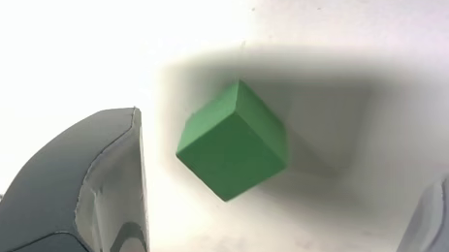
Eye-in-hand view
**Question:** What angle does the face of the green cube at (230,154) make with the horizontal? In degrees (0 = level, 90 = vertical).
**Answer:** 1 degree

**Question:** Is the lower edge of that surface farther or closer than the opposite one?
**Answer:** farther

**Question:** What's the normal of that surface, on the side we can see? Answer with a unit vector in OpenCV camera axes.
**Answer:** x=-0.06, y=0.47, z=-0.88

